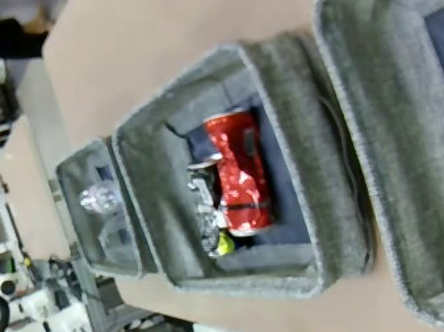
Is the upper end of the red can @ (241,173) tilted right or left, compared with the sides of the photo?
Left
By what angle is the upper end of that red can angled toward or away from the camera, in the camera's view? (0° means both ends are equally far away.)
3 deg toward the camera
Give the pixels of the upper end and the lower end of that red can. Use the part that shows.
(229,111) and (250,235)
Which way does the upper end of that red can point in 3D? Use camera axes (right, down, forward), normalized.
x=-0.16, y=-0.99, z=-0.04
